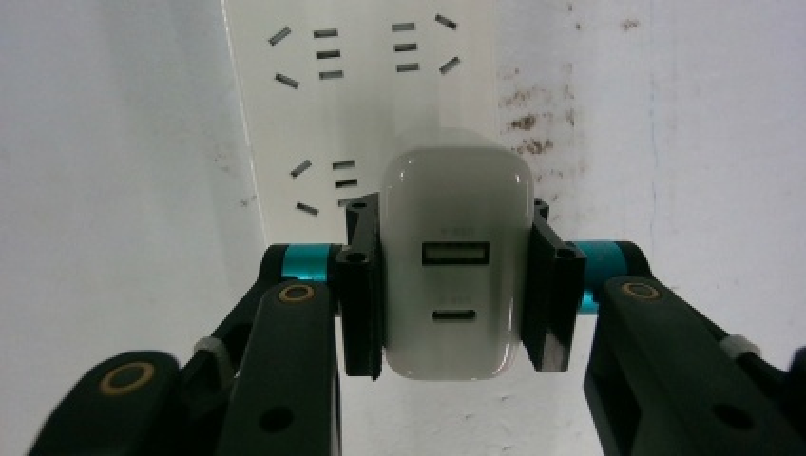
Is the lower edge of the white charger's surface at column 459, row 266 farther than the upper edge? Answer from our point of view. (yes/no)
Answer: yes
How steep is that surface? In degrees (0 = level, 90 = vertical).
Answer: 7°
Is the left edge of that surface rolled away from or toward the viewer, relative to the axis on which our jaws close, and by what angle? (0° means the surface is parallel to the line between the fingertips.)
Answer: toward by 1°
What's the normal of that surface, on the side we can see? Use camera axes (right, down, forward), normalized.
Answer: (0.02, 0.25, -0.97)
